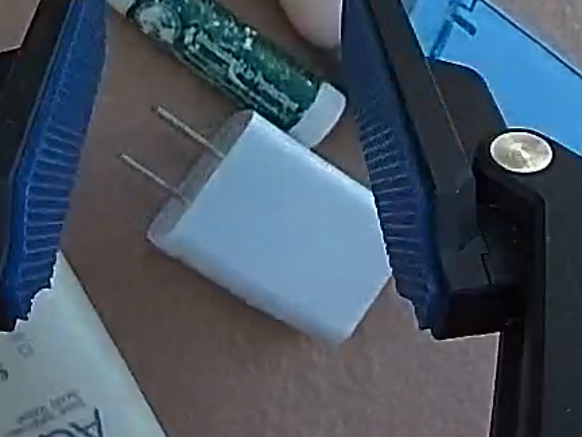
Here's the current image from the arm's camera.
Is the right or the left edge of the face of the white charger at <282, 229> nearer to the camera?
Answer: left
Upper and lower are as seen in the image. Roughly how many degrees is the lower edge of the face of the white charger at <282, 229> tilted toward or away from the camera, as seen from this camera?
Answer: 8° away
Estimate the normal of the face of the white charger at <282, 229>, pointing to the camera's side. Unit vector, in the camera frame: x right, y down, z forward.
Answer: (0.29, 0.12, -0.95)
